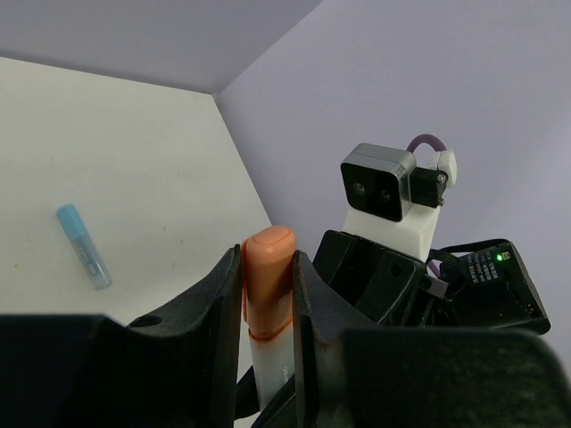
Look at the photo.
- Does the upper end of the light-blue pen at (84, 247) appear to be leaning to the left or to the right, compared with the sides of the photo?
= Left.
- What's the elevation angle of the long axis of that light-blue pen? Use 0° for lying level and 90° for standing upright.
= 1°.
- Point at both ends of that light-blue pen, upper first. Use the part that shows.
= (63, 206) and (105, 287)
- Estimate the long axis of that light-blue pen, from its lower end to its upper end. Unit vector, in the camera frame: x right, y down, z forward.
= x=-0.45, y=-0.89, z=-0.02
